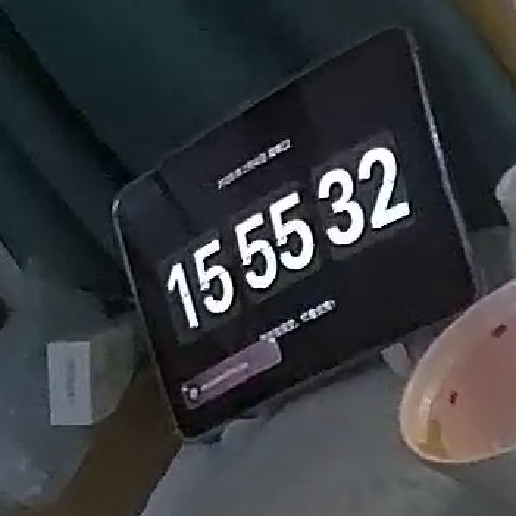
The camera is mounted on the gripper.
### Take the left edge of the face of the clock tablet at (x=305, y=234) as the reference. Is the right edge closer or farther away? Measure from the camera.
Closer.

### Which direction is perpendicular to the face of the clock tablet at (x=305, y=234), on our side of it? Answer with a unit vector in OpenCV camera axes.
(-0.58, 0.07, -0.81)

